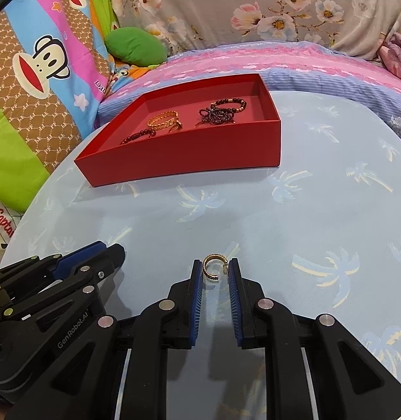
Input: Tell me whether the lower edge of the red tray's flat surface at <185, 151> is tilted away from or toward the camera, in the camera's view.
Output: Away
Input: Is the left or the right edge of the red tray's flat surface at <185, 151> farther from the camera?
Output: Left
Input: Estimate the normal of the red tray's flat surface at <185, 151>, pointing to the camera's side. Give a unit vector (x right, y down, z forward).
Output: [-0.14, 0.79, -0.60]
